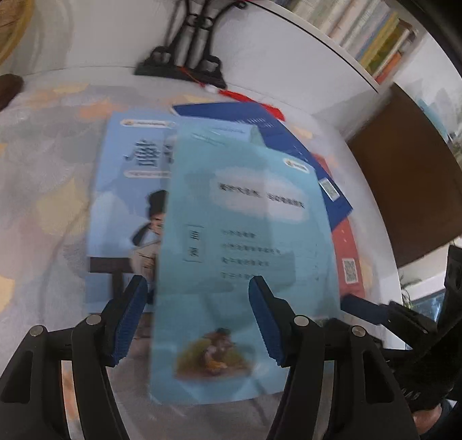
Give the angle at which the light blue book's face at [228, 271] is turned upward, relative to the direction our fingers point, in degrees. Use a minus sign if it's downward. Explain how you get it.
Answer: Normal (right, down, forward): x=0.38, y=-0.41, z=-0.83
Fingers: x=-0.17, y=-0.24, z=0.96
Result: 39
